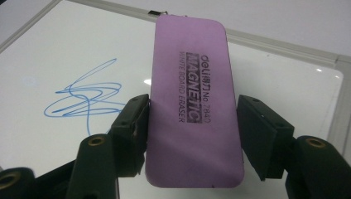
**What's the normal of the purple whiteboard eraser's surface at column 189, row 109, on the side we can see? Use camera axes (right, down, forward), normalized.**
[0.05, -0.36, -0.93]

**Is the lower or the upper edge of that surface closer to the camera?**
lower

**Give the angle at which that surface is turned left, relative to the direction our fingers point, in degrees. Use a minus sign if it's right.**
-3

